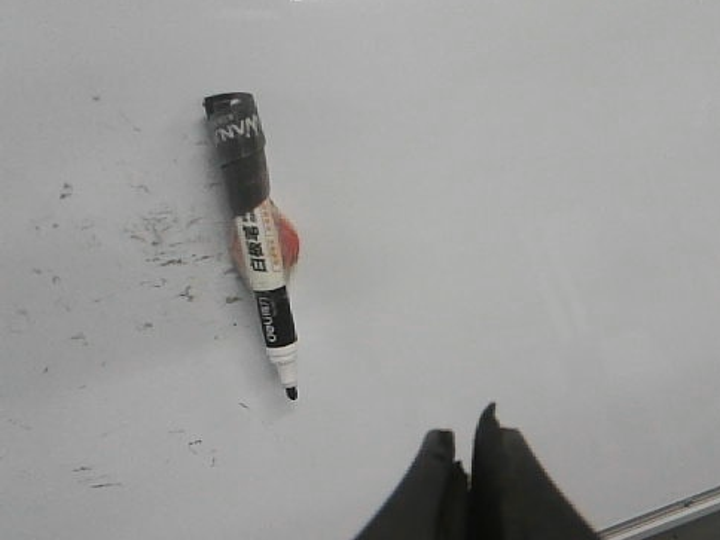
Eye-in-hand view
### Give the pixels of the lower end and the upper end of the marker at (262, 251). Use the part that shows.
(294, 399) and (226, 93)

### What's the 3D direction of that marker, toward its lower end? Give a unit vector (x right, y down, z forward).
x=0.15, y=0.93, z=0.33

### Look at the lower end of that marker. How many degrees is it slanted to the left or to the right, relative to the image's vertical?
Right by 13 deg.

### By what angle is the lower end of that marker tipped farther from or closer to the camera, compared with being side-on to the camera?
Farther by 17 deg.

